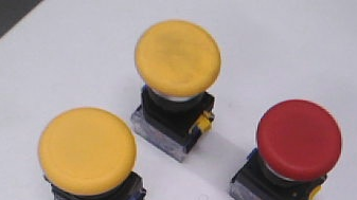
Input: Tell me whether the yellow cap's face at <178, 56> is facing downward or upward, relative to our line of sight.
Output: Up
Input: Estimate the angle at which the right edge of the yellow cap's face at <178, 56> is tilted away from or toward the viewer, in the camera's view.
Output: 3° away
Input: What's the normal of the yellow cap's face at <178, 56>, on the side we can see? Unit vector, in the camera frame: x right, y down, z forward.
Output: x=0.04, y=-0.49, z=-0.87
